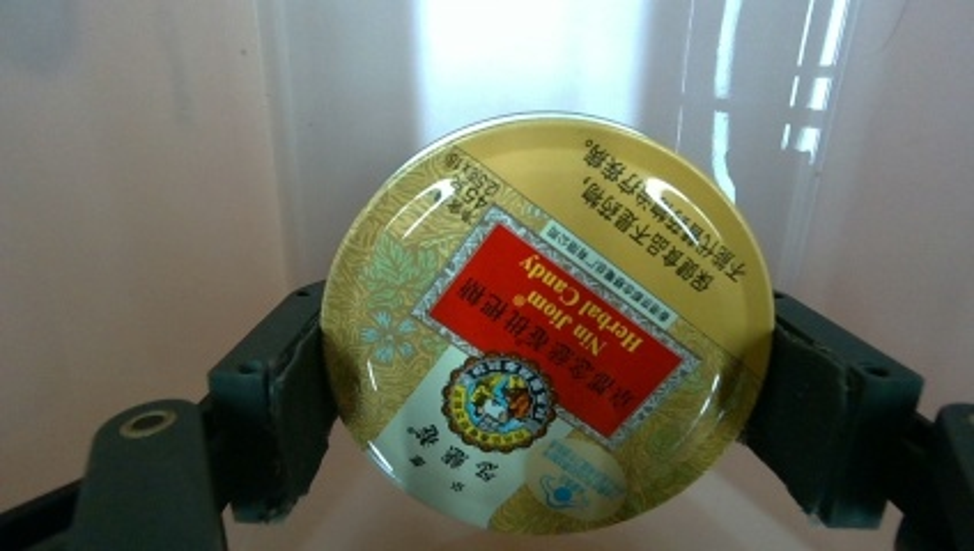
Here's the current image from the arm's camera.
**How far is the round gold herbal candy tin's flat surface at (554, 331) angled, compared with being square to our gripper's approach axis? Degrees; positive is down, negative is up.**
-3

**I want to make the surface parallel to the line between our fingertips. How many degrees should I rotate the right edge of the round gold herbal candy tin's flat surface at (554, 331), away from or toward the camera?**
turn it away from the camera by 2°

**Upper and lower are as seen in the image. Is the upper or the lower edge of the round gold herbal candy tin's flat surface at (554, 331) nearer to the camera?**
the upper edge

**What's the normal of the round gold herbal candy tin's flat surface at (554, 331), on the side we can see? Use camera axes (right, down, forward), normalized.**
[-0.03, 0.26, -0.96]

